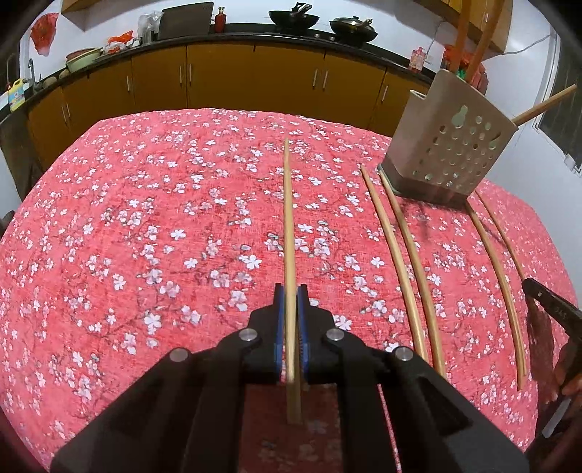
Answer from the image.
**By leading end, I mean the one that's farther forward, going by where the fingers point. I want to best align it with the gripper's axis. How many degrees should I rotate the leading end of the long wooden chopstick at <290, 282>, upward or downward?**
Turn it 30 deg down.

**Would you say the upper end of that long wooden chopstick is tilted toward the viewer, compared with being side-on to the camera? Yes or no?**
No.

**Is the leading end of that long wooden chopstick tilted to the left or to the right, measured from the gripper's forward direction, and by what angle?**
1 deg left.

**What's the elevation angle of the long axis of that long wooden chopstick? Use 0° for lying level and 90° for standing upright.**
6 deg.

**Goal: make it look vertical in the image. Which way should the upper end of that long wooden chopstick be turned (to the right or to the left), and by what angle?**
Turn it 2 deg right.

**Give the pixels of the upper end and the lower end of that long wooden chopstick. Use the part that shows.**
<286, 138> and <294, 424>

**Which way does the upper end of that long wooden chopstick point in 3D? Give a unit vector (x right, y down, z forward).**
x=-0.02, y=-0.71, z=0.70

